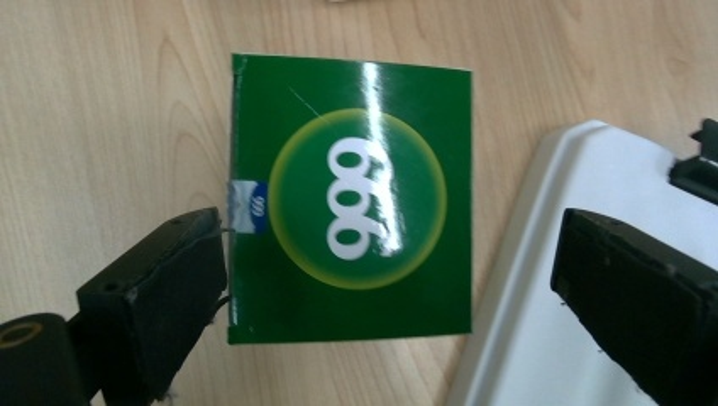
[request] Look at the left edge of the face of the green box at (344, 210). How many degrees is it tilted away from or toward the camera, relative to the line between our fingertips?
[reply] Toward by 8°
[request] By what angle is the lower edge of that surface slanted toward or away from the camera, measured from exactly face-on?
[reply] 0°
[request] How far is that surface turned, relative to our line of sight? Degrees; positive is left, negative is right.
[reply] -6
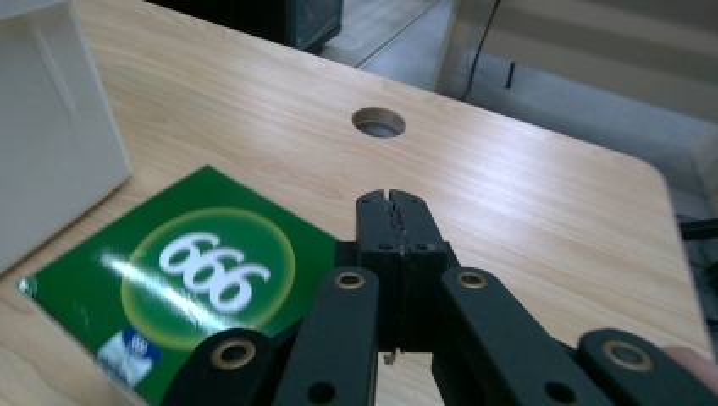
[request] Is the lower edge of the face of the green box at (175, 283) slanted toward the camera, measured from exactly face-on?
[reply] Yes
